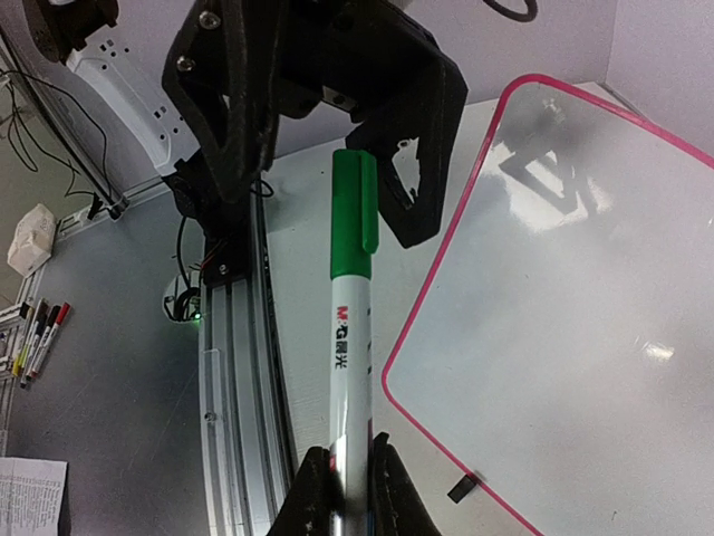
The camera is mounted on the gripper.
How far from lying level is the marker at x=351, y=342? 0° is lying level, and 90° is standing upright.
14 deg.
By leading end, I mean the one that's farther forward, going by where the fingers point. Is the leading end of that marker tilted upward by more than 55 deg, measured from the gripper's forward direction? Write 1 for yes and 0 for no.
0
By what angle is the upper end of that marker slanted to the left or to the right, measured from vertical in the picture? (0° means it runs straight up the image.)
1 deg right.
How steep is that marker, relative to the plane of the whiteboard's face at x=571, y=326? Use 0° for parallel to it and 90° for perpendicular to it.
25 deg.
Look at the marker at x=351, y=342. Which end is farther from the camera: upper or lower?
Upper.
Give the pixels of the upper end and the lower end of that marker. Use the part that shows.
x=354, y=150 and x=347, y=535
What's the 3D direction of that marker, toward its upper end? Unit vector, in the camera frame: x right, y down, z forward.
(0.01, -0.93, 0.37)
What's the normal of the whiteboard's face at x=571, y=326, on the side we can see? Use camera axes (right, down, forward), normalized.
(-0.71, 0.18, -0.69)
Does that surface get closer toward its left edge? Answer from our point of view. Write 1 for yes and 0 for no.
0
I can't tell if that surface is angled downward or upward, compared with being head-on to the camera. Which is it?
Down.
